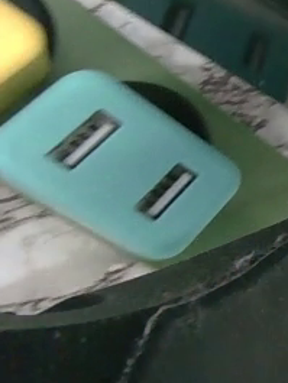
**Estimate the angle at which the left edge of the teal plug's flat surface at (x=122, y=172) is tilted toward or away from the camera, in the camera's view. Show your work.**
Normal (right, down, forward): x=0.11, y=0.00, z=-0.99
Result: toward by 5 degrees

